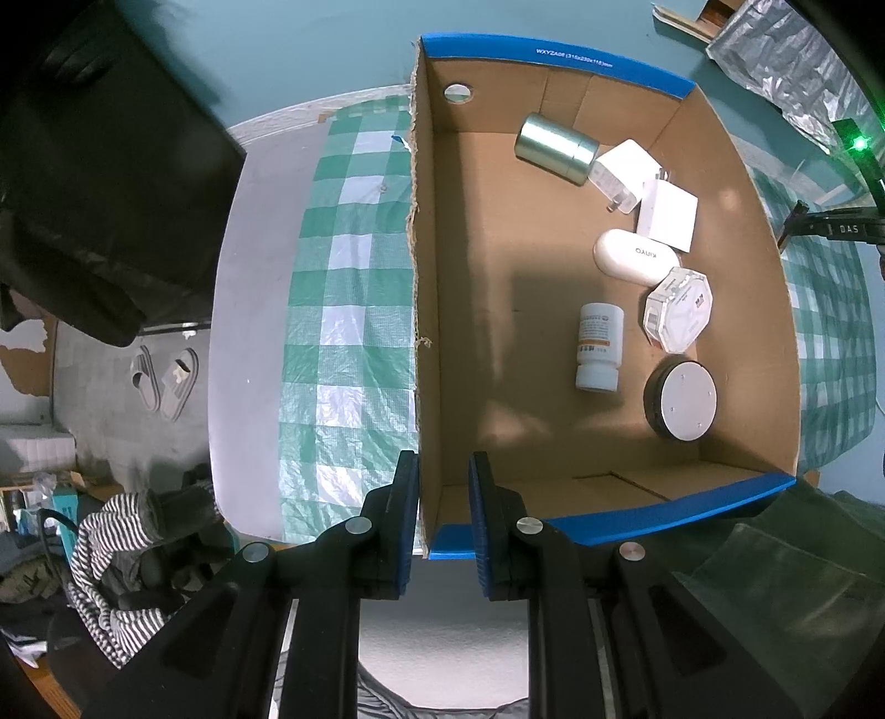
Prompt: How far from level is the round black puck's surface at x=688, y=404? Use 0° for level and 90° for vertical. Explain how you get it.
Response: Normal (right, down, forward): [-0.07, -0.13, -0.99]
Up: [-0.04, -0.12, -0.99]
Result: 2°.

